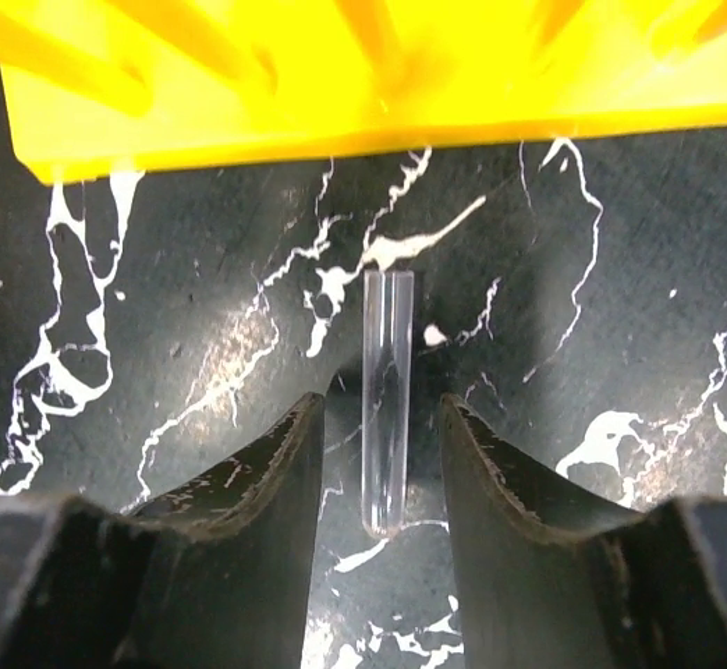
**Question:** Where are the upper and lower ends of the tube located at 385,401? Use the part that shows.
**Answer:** 388,271 and 381,537

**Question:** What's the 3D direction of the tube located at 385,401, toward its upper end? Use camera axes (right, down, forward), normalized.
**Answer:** (0.02, -0.99, -0.12)

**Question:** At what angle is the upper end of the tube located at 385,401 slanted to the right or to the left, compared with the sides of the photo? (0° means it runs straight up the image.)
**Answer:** 1° to the right

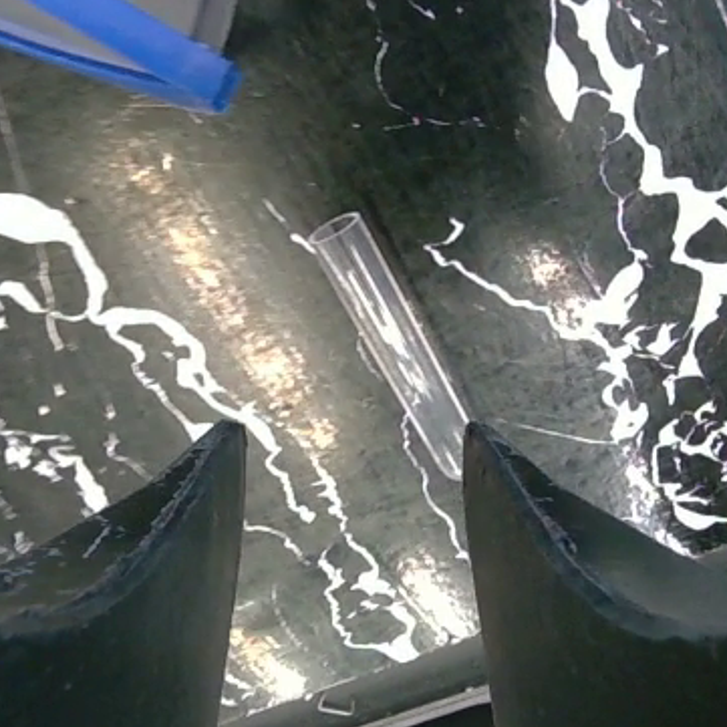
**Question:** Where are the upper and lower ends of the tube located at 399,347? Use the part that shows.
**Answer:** 332,220 and 467,475

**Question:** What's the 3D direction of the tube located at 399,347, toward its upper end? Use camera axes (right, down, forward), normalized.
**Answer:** (-0.45, -0.80, -0.41)

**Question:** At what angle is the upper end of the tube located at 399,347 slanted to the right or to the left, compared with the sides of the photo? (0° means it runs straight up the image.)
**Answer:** 28° to the left

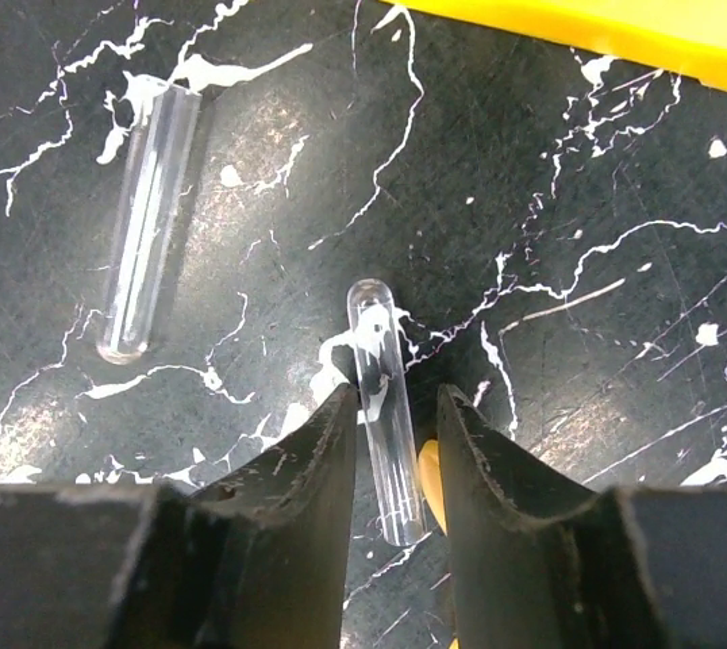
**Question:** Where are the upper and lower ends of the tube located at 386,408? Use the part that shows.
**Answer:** 367,279 and 407,545

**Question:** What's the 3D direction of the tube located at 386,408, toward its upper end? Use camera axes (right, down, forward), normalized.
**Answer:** (-0.15, -0.97, -0.21)

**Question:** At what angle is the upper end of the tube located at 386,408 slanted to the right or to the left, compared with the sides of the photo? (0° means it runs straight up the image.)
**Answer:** 9° to the left

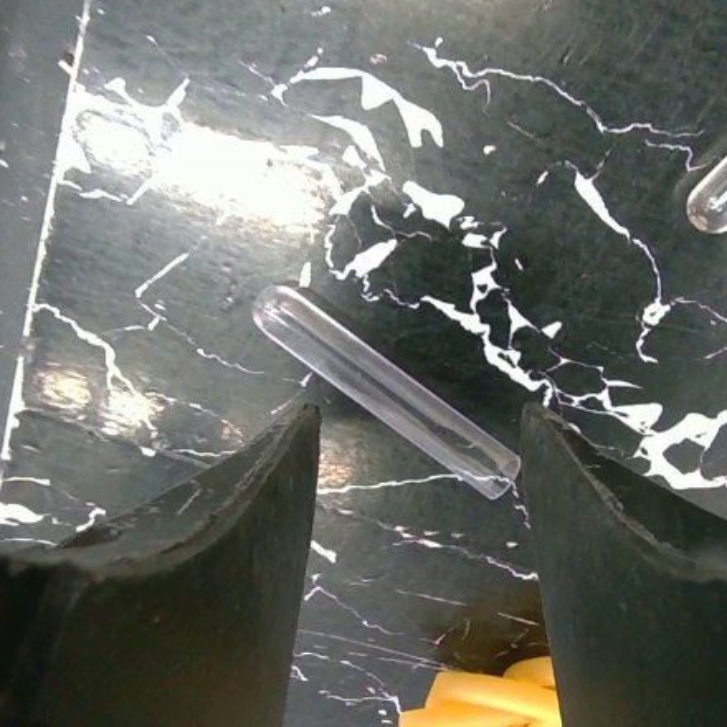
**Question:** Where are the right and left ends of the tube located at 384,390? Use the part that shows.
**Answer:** 511,484 and 258,296

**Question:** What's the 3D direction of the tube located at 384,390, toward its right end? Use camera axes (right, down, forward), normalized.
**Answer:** (0.80, 0.60, 0.10)

